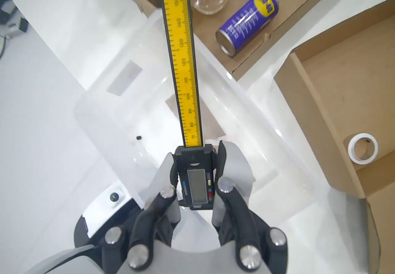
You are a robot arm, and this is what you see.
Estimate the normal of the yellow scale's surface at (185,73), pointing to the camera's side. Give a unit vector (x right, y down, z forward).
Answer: (-0.03, 0.35, -0.94)
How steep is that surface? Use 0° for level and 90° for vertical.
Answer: 24 degrees.
